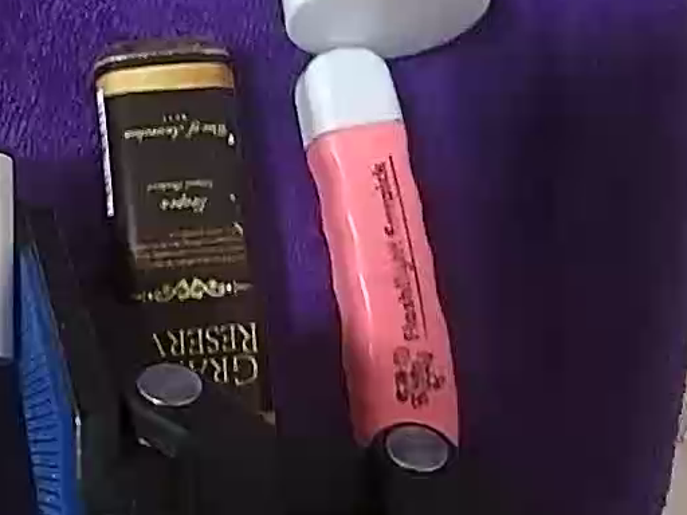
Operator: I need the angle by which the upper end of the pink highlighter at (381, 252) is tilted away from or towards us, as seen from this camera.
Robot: 5 degrees away from us
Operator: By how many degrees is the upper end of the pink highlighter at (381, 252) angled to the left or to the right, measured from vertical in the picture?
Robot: 10 degrees to the left
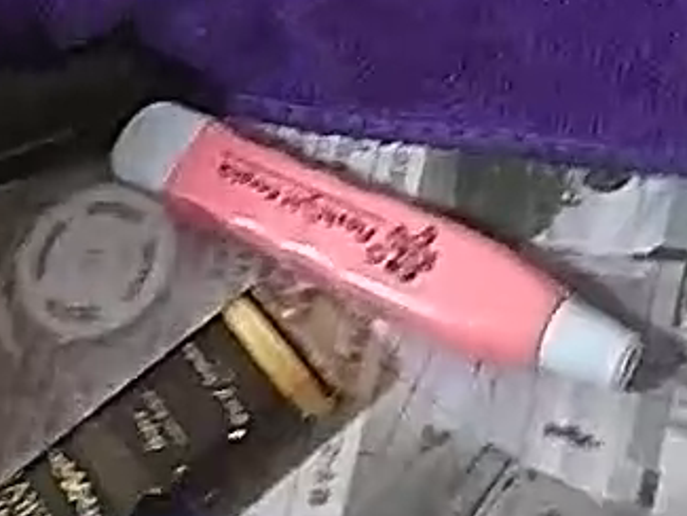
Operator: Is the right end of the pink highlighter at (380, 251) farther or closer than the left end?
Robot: Closer
